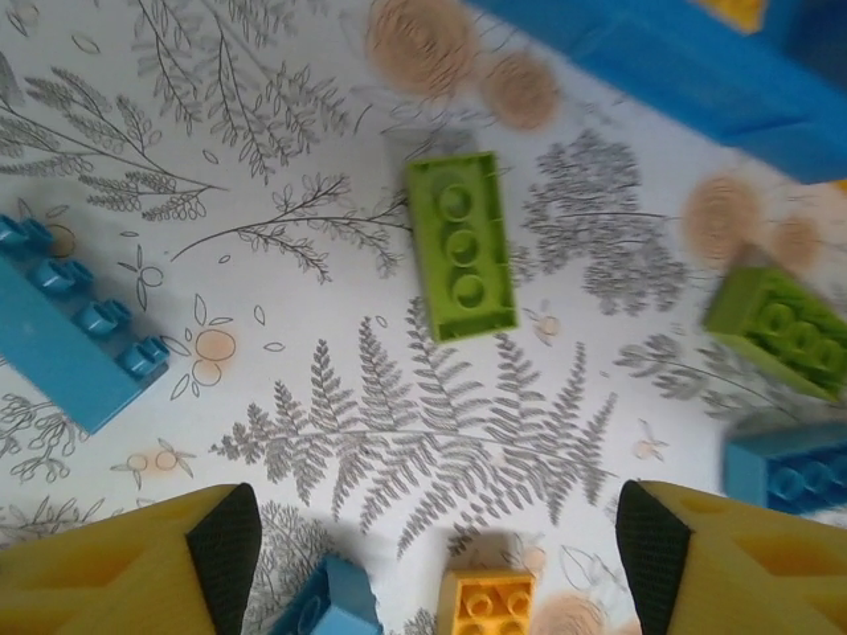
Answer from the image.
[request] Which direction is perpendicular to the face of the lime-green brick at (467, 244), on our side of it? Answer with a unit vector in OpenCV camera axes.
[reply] [0.23, 0.14, -0.96]
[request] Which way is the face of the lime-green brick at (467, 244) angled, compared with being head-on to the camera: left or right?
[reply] Right.
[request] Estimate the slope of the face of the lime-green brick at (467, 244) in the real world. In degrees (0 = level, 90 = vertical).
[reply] 2°.
